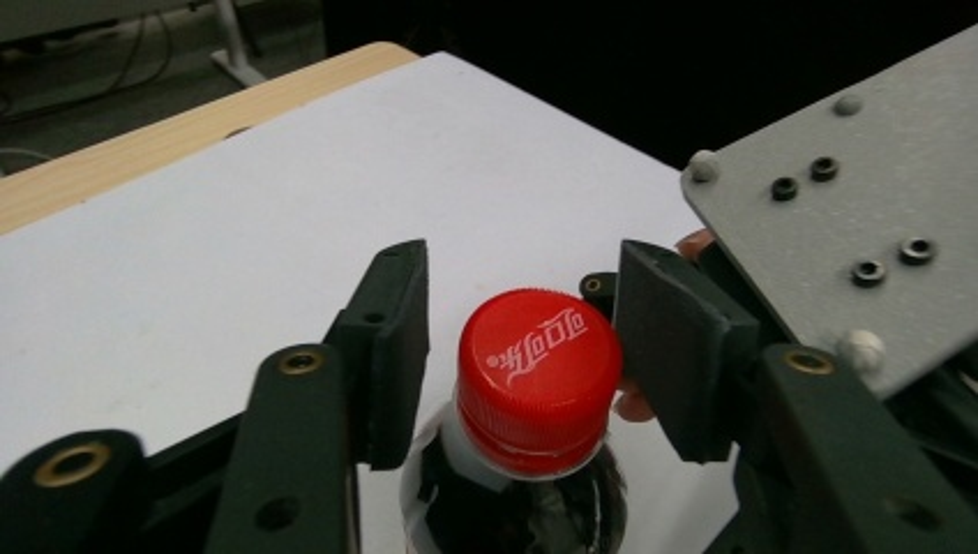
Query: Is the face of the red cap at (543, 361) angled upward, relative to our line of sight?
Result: yes
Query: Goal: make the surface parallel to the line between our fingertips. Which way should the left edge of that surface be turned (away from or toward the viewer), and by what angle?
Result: turn it 3 degrees away from the viewer
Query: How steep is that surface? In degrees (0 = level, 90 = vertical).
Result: 4 degrees
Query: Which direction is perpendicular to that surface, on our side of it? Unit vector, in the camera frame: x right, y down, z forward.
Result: (0.05, -0.66, -0.75)
